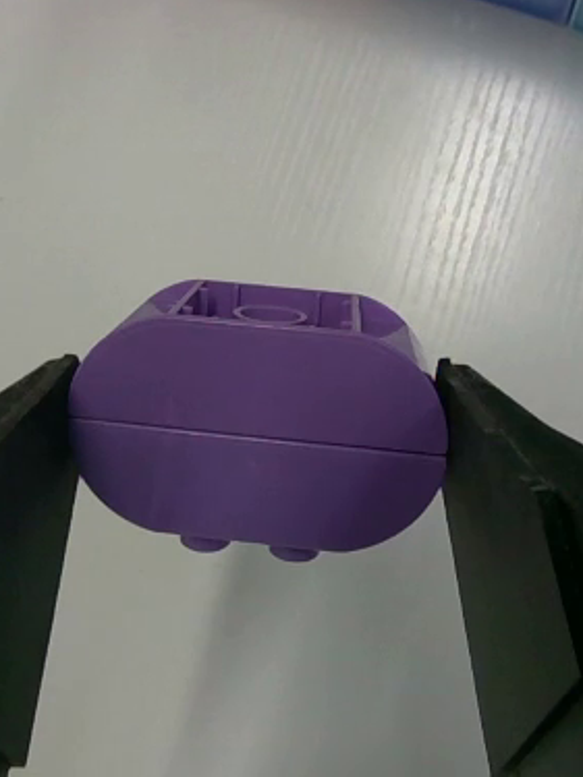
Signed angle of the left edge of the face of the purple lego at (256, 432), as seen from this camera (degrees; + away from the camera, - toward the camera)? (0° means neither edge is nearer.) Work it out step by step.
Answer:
Normal (right, down, forward): (-0.05, 0.33, -0.94)
Result: 6
